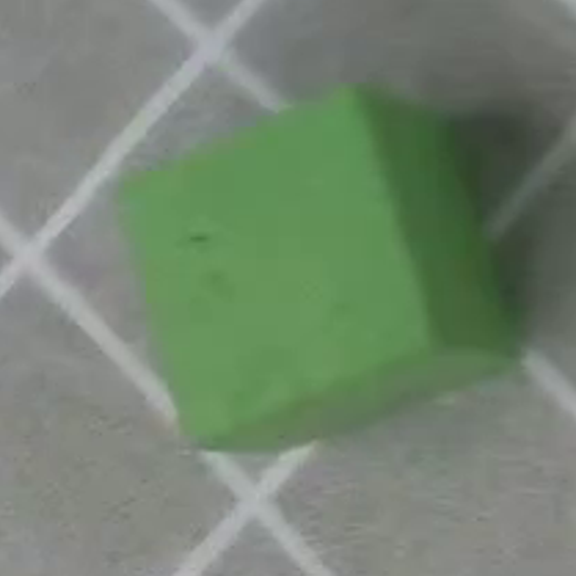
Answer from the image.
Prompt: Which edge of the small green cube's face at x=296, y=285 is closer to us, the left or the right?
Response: right

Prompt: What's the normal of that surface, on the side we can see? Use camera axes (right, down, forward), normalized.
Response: [-0.40, -0.12, -0.91]

